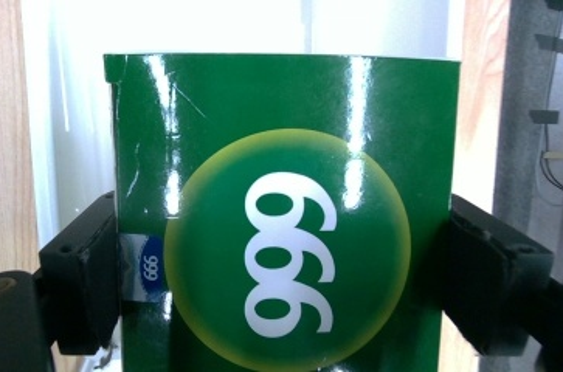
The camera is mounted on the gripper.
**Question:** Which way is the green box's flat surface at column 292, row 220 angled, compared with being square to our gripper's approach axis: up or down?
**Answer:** Up.

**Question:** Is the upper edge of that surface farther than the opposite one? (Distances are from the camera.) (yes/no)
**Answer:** No.

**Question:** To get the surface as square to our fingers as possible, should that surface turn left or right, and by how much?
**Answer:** Turn it 2 deg left.

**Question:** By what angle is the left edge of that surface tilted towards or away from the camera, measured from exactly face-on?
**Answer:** 10 deg towards.

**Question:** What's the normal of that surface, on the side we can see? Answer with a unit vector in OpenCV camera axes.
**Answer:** [0.13, 0.13, -0.98]

